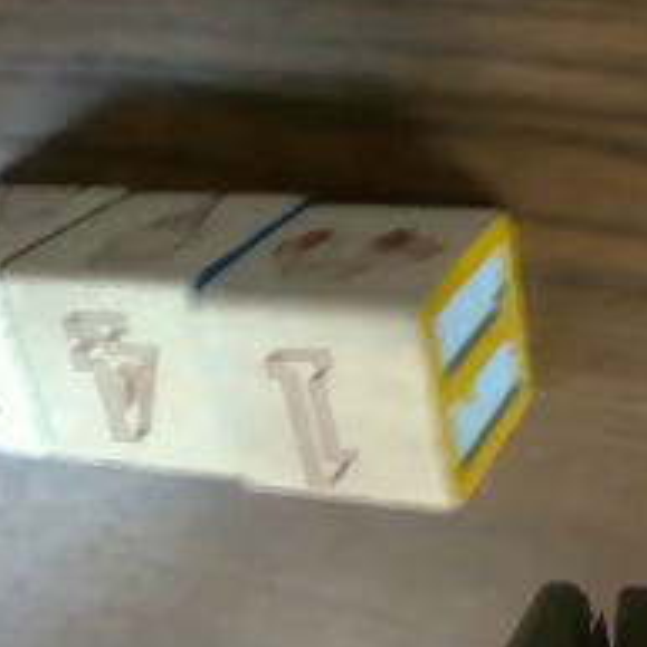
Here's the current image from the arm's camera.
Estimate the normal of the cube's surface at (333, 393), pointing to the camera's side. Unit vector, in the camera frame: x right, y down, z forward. (-0.47, 0.42, -0.78)
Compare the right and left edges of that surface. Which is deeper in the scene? left
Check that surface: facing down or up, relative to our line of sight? down
